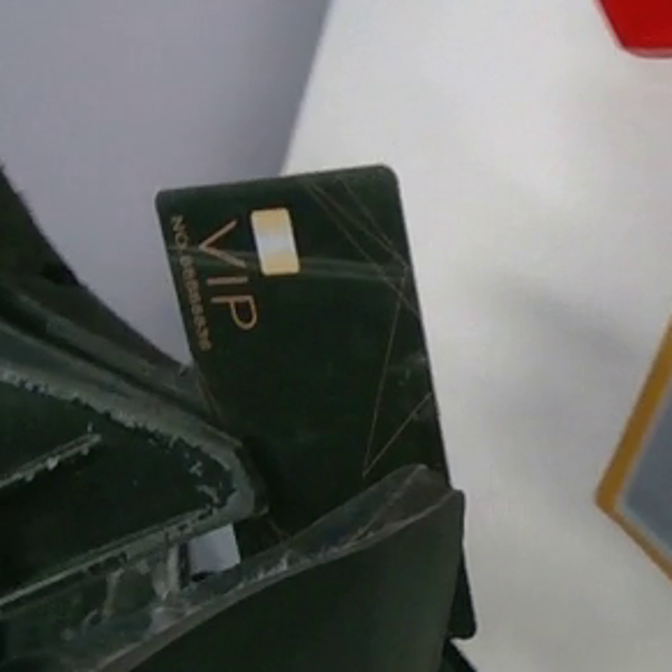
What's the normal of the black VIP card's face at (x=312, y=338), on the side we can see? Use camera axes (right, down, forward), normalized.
[-0.57, 0.23, -0.79]
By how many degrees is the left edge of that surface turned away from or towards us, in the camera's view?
Away from us by 37 deg.
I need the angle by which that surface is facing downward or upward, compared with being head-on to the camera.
Downward by 17 deg.
